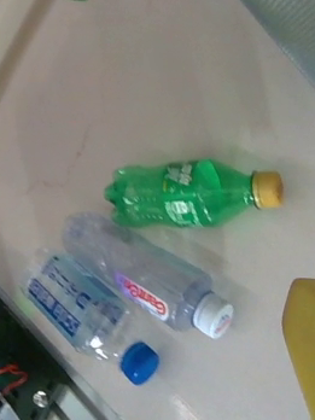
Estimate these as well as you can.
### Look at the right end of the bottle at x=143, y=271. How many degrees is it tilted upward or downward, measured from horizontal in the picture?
down by 32°

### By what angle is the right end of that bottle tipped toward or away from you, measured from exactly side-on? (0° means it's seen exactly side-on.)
toward by 31°

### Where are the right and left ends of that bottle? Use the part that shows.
x=229, y=324 and x=64, y=223

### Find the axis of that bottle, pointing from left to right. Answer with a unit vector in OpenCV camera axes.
x=0.77, y=0.37, z=-0.52

